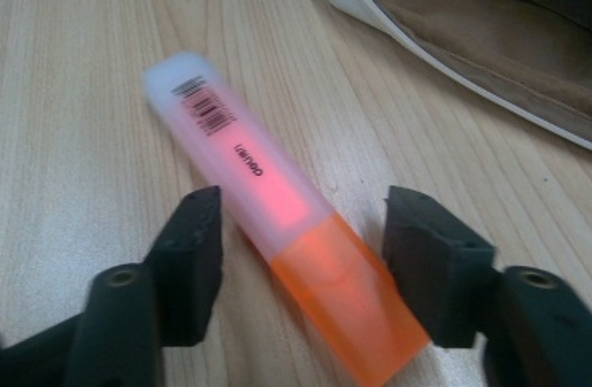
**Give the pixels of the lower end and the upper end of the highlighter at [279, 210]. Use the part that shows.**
[402, 369] and [162, 58]

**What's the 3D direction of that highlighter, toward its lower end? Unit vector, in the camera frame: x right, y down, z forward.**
(0.60, 0.75, -0.27)

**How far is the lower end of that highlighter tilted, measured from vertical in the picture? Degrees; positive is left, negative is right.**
-38

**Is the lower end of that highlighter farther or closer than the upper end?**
closer

